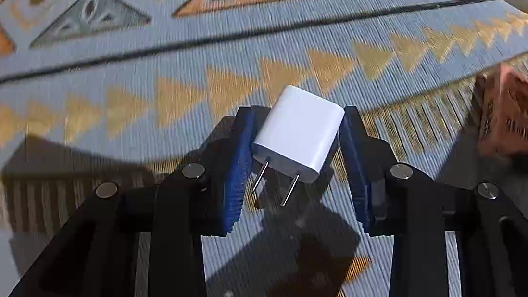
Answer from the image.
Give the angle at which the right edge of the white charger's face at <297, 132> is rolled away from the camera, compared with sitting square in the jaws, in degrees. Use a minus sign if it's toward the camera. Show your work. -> Normal (right, down, forward): [-0.01, -0.23, -0.97]
Line between the fingertips: [1.00, 0.02, -0.09]
Result: 4
